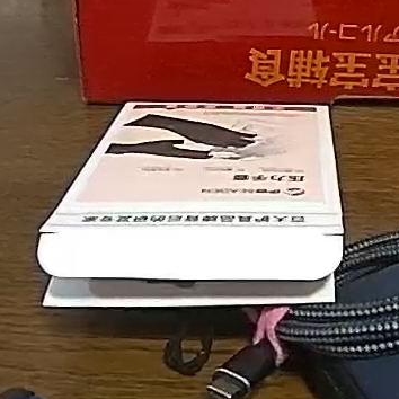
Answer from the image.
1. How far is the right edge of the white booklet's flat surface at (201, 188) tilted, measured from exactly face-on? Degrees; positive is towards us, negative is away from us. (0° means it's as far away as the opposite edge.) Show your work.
Normal (right, down, forward): (-0.04, -0.92, -0.38)
Result: 6
